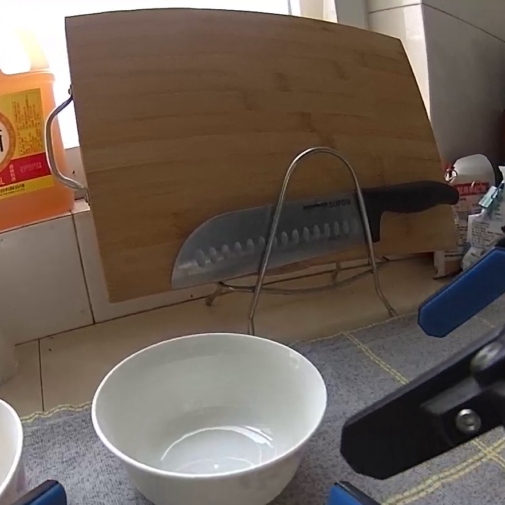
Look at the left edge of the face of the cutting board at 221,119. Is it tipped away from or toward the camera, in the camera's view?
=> Toward.
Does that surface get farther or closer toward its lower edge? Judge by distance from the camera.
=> Closer.
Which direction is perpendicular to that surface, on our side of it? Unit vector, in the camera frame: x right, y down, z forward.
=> x=0.39, y=-0.13, z=-0.91
